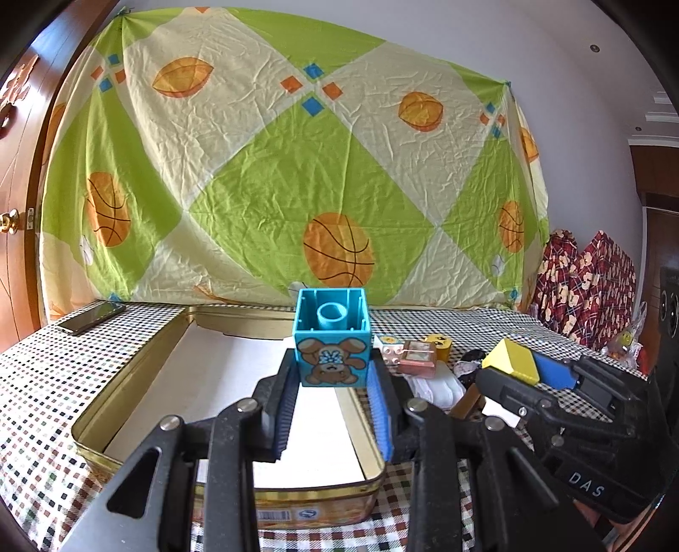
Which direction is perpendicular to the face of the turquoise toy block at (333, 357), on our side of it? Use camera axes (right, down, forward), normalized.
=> x=0.03, y=0.47, z=-0.88
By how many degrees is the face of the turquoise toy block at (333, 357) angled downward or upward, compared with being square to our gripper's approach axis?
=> downward by 16 degrees
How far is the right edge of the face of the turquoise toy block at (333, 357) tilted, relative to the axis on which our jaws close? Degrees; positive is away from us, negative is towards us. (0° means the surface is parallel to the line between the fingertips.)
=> 0
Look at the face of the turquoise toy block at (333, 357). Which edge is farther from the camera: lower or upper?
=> the lower edge
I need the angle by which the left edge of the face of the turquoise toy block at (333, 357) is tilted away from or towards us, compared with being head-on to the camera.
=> towards us by 1 degree
